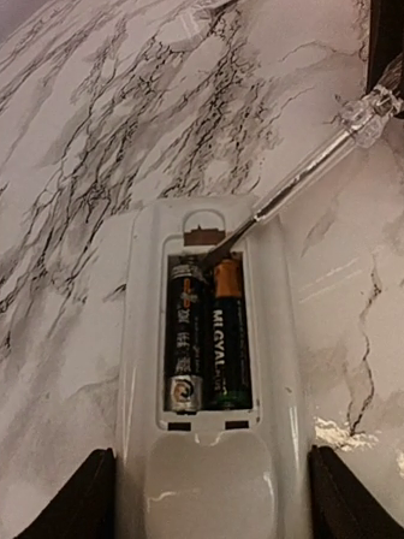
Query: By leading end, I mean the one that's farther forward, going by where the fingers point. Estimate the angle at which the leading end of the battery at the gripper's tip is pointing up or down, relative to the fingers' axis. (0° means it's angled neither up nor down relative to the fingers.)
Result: 33° up
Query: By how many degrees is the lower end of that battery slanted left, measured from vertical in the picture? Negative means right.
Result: -2
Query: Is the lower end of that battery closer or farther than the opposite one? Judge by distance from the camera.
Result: closer
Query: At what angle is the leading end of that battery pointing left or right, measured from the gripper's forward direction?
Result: 0°
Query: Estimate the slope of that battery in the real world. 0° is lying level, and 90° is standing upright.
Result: 1°
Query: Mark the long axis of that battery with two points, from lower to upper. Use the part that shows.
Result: (231, 409) and (225, 259)
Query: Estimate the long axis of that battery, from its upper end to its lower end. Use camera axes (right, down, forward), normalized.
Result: [0.01, 0.85, -0.52]
